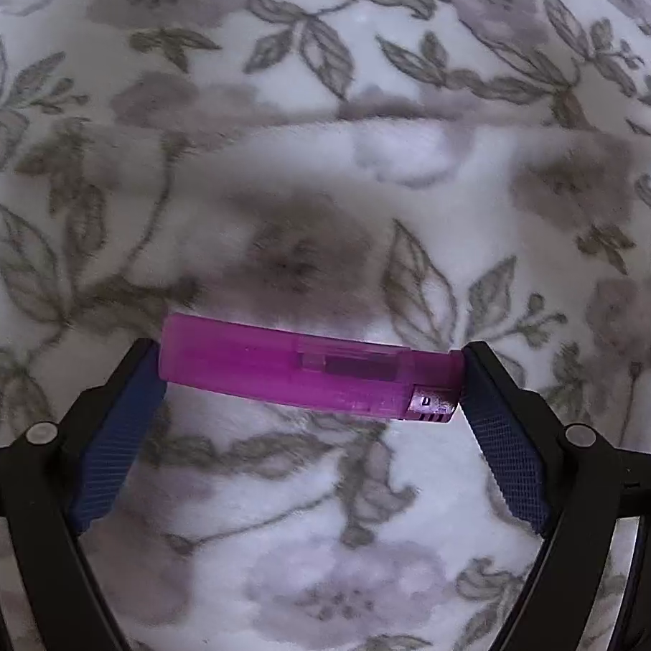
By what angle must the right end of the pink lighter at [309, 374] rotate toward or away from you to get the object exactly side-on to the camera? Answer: Turn it 2 degrees toward me.
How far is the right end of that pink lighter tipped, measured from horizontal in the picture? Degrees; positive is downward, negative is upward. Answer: 9
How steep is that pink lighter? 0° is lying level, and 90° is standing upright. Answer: 5 degrees.
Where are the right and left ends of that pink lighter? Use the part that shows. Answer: [461, 390] and [158, 345]
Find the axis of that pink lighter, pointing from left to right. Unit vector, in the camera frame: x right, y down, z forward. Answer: [0.99, 0.15, 0.05]
